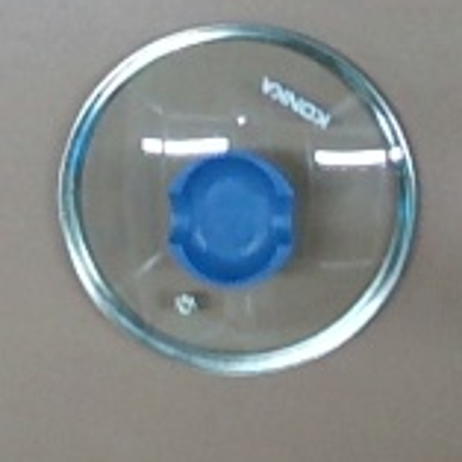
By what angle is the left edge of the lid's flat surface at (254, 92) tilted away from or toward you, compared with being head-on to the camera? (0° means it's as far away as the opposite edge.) 2° away from me
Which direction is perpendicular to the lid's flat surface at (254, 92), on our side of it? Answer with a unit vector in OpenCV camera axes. (-0.06, 0.20, -0.98)
